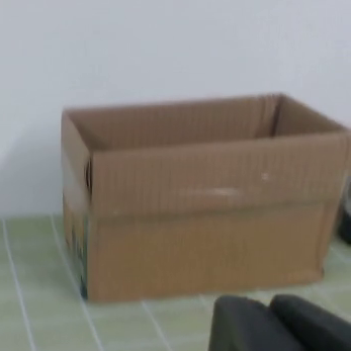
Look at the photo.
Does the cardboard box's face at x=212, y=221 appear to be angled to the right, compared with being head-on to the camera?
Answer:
Yep
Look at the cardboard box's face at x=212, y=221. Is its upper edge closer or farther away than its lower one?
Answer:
Closer
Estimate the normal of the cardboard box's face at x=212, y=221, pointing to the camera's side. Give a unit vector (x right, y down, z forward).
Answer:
(0.31, 0.46, -0.83)
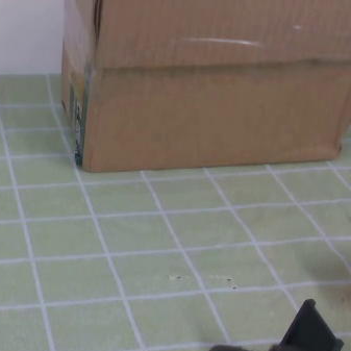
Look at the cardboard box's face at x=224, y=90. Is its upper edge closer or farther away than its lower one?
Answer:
Closer
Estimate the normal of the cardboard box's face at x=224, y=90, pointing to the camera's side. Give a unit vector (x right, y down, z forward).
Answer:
(0.27, 0.61, -0.75)
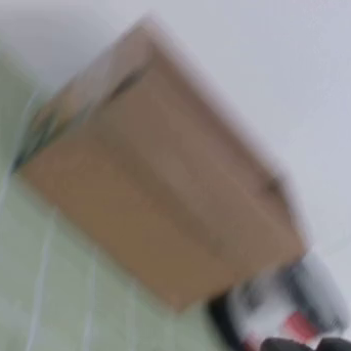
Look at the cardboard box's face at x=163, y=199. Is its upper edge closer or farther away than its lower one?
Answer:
Closer
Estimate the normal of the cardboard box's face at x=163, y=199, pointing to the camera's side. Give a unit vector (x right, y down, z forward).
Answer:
(-0.04, 0.57, -0.82)
